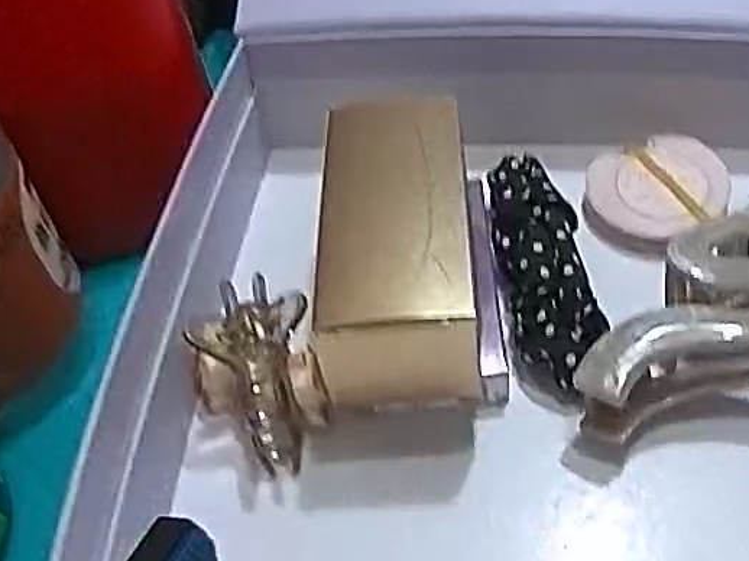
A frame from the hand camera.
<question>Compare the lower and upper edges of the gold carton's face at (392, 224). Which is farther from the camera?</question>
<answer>The upper edge</answer>
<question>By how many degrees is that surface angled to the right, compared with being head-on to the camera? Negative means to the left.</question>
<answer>-9</answer>
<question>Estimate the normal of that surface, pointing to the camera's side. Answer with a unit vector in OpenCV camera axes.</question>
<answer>(-0.13, -0.67, -0.73)</answer>
